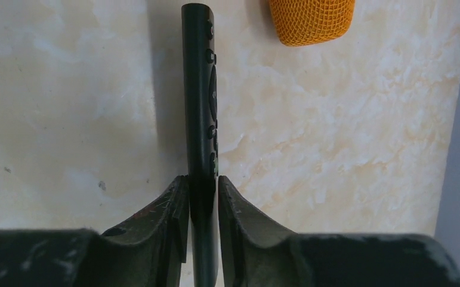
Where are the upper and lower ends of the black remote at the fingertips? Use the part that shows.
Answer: [198, 3] and [205, 286]
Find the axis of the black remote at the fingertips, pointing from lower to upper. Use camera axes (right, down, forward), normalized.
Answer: x=-0.01, y=-0.98, z=-0.17
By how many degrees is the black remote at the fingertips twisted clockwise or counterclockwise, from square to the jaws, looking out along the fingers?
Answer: 2 degrees counterclockwise
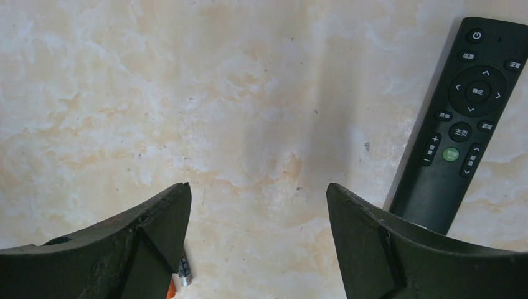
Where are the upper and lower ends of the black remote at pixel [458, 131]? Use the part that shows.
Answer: [508, 18] and [418, 225]
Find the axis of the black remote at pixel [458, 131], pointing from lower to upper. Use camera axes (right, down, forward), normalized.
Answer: x=0.24, y=-0.94, z=-0.24
